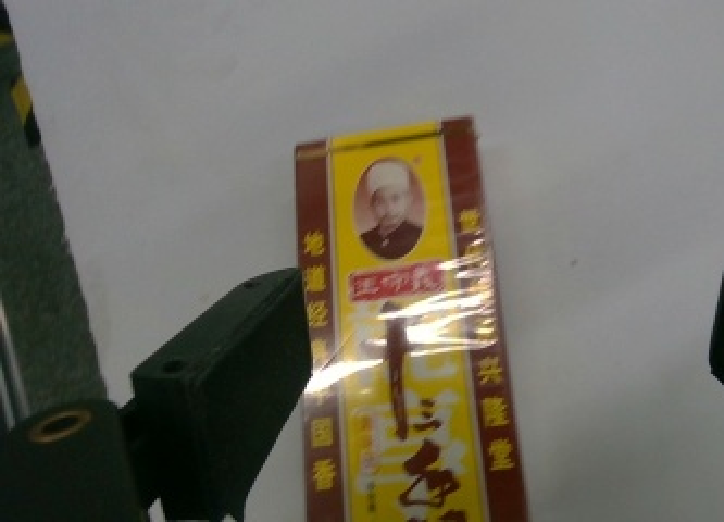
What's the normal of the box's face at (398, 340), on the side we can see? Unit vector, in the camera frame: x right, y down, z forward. [-0.29, -0.24, -0.92]
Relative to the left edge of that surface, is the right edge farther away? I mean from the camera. no
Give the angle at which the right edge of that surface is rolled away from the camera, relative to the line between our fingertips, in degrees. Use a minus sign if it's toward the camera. -5
